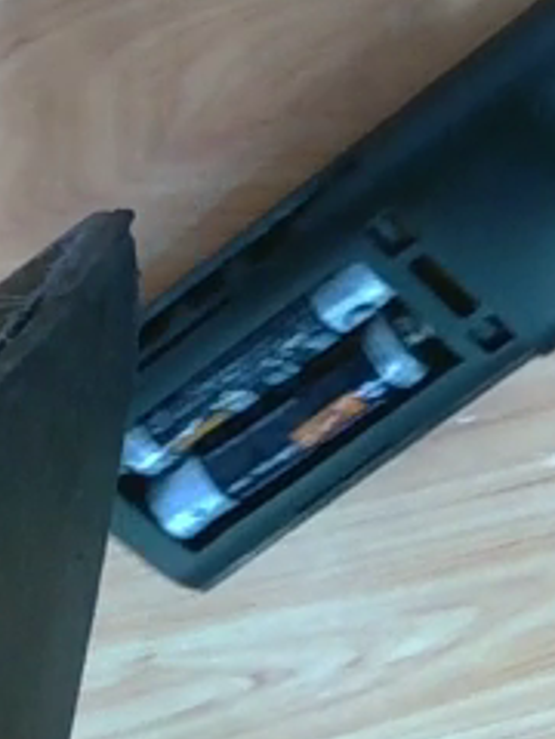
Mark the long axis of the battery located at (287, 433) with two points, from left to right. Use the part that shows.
(156, 522) and (413, 348)
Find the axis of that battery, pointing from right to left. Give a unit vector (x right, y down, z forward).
x=-0.77, y=0.52, z=0.37
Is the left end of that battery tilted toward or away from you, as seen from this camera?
Away from me
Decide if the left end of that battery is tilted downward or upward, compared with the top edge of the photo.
Downward
